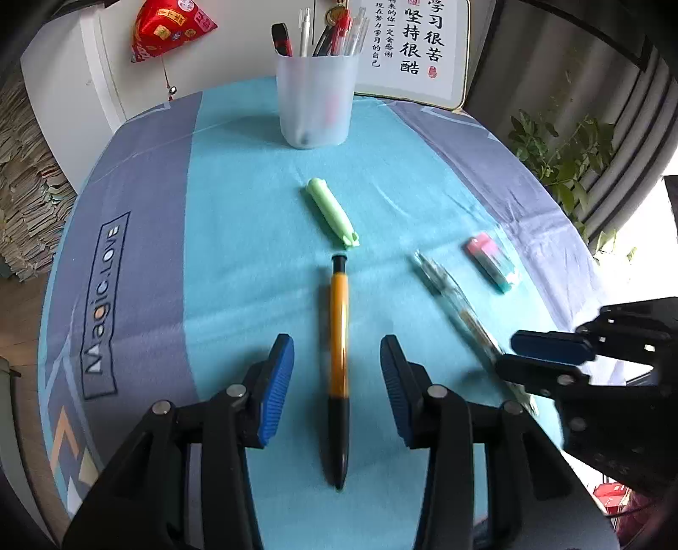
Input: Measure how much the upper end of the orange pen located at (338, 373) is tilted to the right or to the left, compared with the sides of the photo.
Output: 0 degrees.
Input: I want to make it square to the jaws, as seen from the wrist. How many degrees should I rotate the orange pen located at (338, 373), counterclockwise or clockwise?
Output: 0 degrees.
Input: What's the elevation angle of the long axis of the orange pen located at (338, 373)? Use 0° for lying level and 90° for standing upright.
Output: 3 degrees.
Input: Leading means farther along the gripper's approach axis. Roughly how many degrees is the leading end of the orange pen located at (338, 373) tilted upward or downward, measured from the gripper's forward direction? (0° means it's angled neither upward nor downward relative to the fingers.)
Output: Upward by 48 degrees.
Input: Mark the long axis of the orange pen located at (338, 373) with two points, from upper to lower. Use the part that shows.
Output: (338, 254) and (339, 489)
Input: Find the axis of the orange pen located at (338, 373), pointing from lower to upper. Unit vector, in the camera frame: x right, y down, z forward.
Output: [0.00, -0.89, 0.45]
